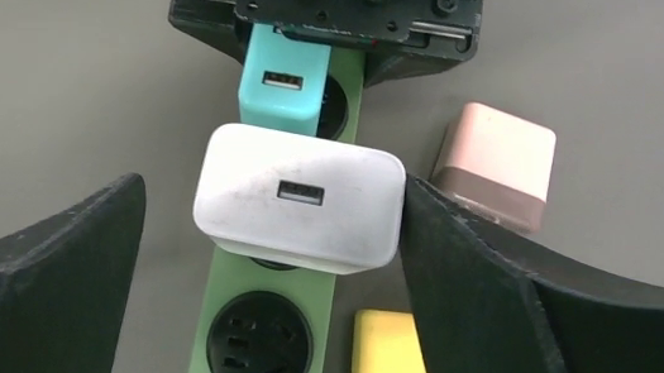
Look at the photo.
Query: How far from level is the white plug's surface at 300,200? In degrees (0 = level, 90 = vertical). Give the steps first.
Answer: Normal (right, down, forward): [0.09, -0.22, -0.97]
Up: [0.12, -0.21, -0.97]
Result: 2 degrees
